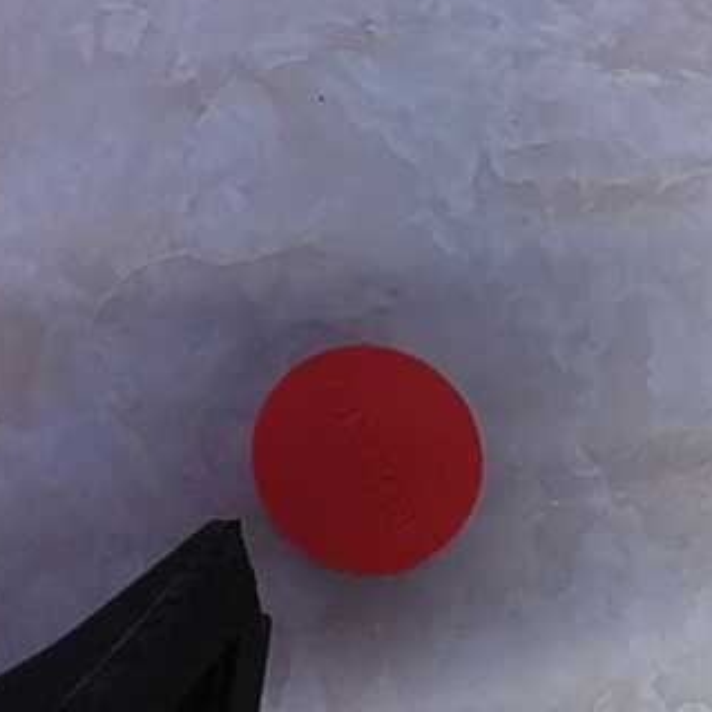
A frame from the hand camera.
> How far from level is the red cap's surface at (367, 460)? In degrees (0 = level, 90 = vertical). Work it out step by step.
Normal (right, down, forward): (0.05, -0.26, -0.97)
Up: (0.06, -0.27, -0.96)
Result: 1 deg.
